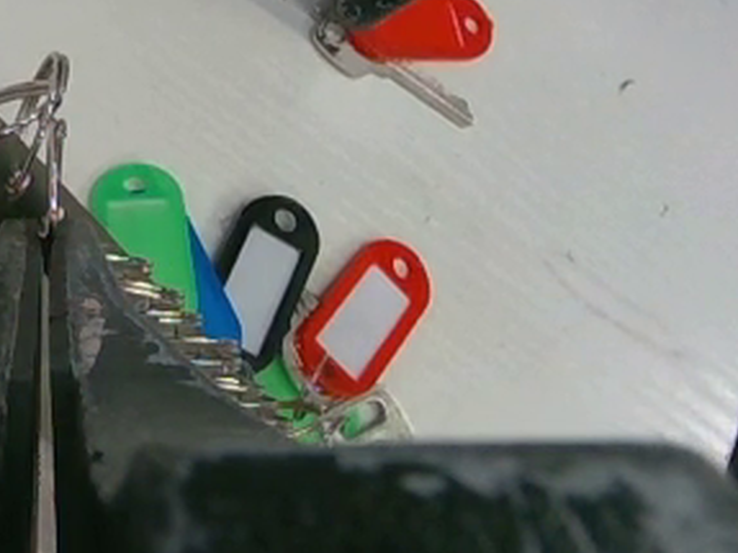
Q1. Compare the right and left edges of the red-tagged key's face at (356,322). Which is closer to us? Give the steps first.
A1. Normal (right, down, forward): (0.53, -0.26, -0.81)
Result: left

